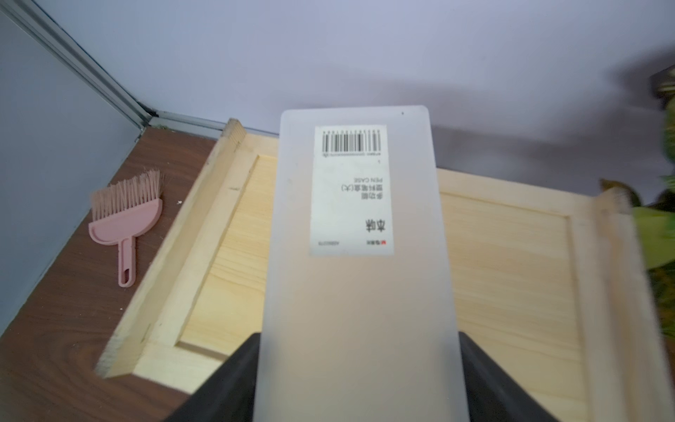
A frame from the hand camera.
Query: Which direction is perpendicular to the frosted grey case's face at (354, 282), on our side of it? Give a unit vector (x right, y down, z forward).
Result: [-0.04, -0.35, -0.94]
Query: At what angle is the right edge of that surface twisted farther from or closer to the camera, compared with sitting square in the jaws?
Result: 0 degrees
